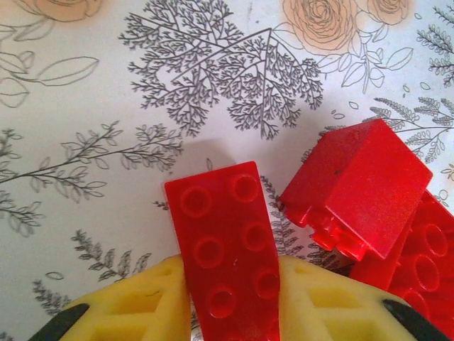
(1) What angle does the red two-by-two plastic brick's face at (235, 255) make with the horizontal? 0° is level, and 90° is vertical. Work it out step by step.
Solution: Normal (right, down, forward): x=0.13, y=-0.02, z=-0.99
Up: x=0.28, y=-0.04, z=-0.96
Result: 9 degrees
